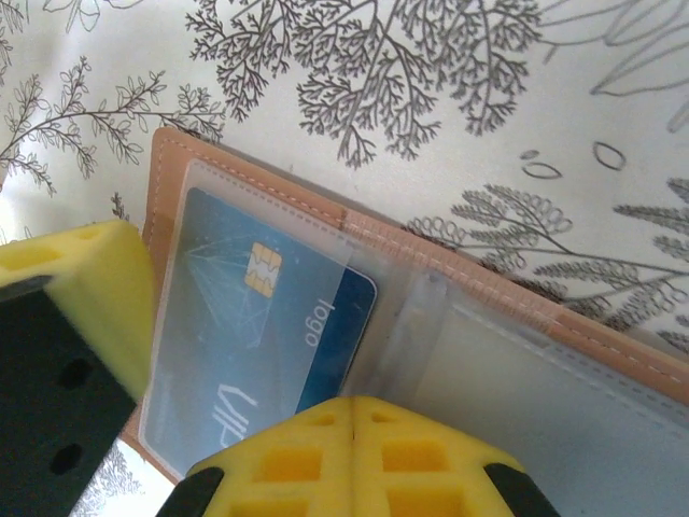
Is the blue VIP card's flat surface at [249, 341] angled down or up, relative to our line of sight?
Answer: down
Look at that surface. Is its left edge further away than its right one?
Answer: yes
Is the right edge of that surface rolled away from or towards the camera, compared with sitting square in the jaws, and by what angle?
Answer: towards by 27°
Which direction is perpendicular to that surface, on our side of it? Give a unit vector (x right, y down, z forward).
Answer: [-0.46, 0.17, -0.87]
